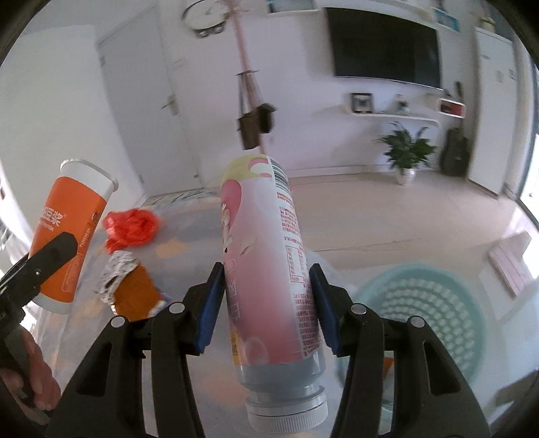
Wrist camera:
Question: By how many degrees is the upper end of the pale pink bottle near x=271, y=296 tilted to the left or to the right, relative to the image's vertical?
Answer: Left by 10°.

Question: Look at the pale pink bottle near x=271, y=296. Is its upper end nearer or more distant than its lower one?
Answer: More distant.

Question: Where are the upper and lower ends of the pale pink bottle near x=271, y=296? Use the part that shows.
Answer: x=249, y=155 and x=297, y=431

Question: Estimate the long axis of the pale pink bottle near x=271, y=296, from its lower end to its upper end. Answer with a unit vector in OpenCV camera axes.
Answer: [-0.16, -0.86, 0.49]

